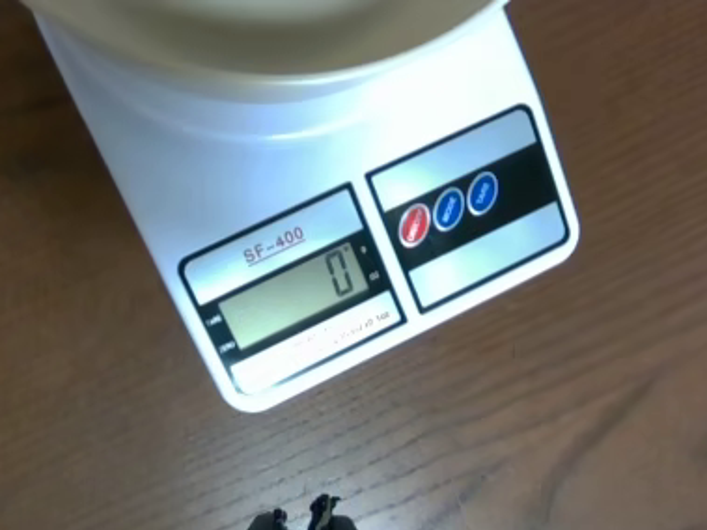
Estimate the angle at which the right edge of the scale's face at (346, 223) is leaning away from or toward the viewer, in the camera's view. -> 14° away from the viewer
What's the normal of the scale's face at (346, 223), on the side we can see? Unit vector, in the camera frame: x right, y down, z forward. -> [0.26, 0.05, -0.96]
